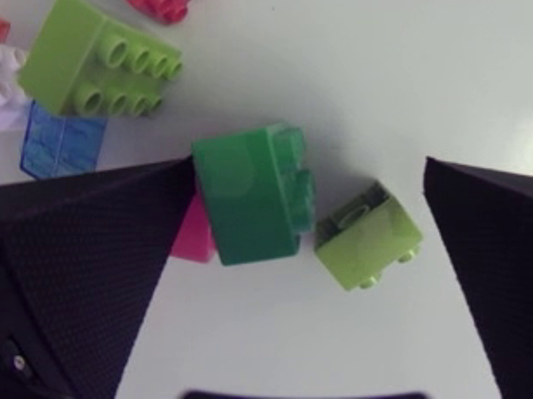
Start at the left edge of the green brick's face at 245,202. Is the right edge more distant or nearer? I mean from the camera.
nearer
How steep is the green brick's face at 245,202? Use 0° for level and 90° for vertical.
3°
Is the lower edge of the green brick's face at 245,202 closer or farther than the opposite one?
farther
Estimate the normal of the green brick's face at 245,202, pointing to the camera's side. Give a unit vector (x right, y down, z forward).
x=-0.10, y=0.26, z=-0.96
